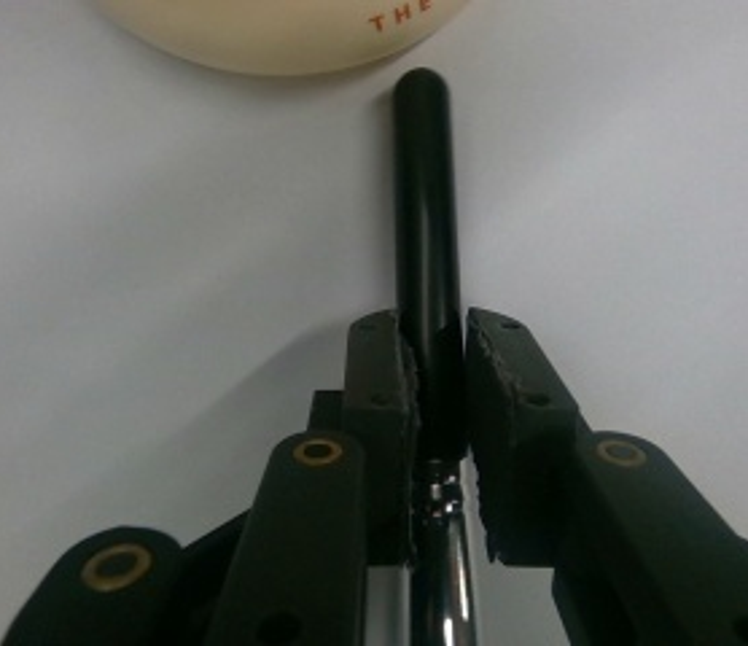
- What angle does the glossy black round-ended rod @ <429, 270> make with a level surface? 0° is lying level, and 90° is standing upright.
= 2 degrees
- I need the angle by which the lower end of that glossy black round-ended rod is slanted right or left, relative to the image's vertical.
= 4 degrees right
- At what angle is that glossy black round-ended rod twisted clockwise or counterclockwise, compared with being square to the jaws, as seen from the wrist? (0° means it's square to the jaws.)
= 3 degrees counterclockwise
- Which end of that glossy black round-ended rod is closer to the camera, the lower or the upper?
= The lower end
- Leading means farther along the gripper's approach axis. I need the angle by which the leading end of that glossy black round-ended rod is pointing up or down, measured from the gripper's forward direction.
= 65 degrees up
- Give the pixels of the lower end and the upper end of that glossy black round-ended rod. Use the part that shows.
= <442, 460> and <416, 70>
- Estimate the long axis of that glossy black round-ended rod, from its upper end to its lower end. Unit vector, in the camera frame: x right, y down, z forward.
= [0.05, 0.99, -0.14]
